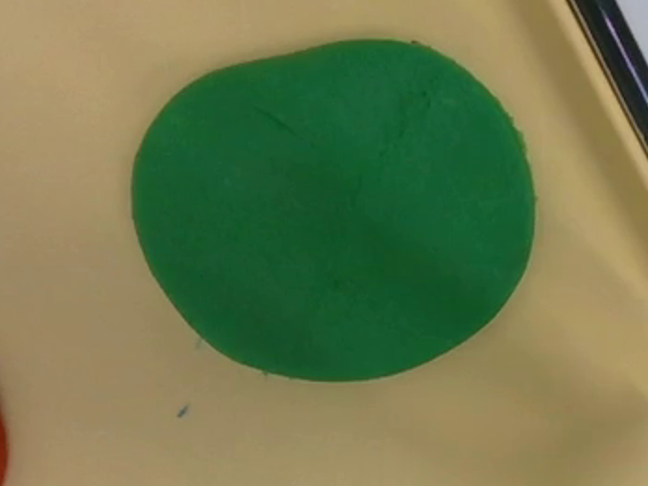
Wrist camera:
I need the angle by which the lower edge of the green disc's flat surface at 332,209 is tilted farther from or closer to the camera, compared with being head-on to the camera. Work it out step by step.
Normal (right, down, forward): (-0.10, 0.12, -0.99)
Result: 5° farther
